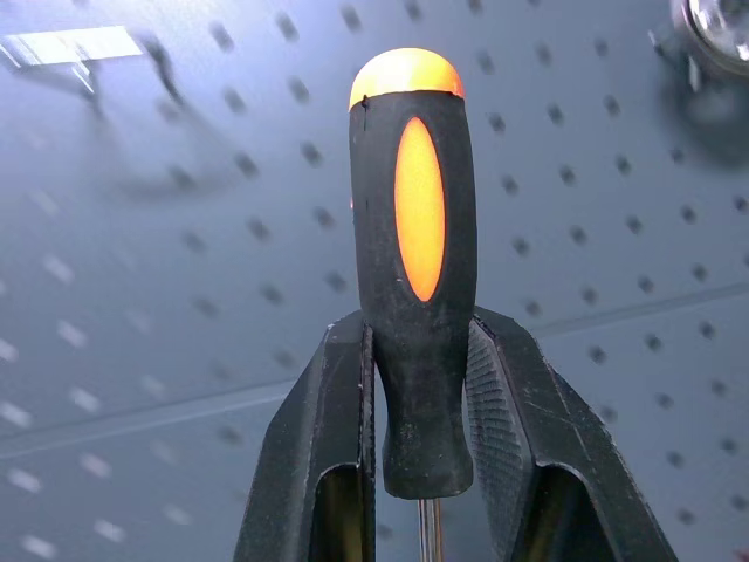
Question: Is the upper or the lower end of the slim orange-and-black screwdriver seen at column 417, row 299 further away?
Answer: The lower end.

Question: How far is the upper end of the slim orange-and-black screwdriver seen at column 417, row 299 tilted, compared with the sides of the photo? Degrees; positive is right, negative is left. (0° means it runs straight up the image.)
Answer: -4

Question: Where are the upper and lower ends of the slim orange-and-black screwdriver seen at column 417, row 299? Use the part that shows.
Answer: column 401, row 49 and column 433, row 560

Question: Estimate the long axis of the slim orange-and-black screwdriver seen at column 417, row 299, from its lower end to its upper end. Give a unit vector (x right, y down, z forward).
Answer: [-0.07, -0.99, -0.11]

